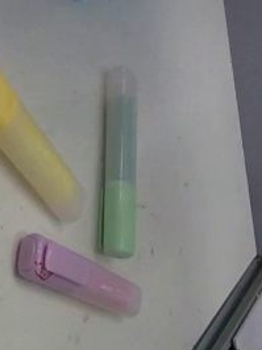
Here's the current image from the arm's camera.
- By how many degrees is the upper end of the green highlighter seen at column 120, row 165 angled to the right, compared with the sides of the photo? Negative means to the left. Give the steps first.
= Ends: upper column 120, row 66; lower column 119, row 257
Result: 0
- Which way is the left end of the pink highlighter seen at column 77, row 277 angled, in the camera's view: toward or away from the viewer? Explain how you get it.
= Ends: left column 16, row 249; right column 140, row 306
Axis, right to left (right, down, forward): x=-0.45, y=-0.39, z=-0.80
Result: toward
